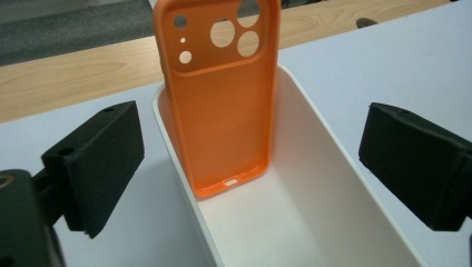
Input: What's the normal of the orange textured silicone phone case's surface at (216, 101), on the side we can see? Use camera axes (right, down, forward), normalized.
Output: [0.41, 0.52, -0.75]
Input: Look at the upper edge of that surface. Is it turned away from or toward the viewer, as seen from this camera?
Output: Toward
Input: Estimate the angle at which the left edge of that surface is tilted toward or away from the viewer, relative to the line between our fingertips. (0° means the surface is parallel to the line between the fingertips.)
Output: Toward by 24 degrees
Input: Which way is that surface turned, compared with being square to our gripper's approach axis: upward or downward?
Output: Down
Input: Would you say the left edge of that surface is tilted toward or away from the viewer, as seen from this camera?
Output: Toward
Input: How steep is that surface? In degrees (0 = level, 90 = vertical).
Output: 64 degrees
